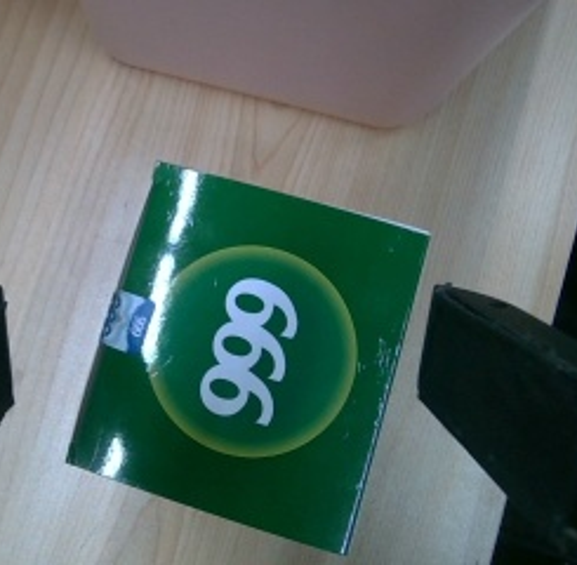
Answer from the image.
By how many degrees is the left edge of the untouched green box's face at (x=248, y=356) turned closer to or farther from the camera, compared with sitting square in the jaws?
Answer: 5 deg farther
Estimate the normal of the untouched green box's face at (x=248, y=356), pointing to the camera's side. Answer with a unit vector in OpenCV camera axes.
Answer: x=0.16, y=-0.11, z=-0.98
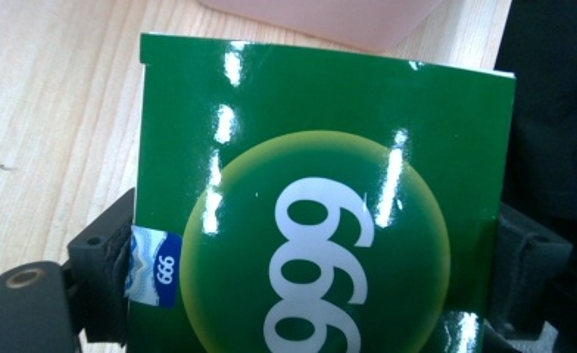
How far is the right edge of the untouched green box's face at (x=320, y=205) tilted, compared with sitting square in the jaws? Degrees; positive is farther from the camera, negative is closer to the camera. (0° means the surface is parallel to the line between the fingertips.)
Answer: -1
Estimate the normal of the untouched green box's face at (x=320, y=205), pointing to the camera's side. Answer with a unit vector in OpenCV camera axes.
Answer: x=0.06, y=0.06, z=-1.00
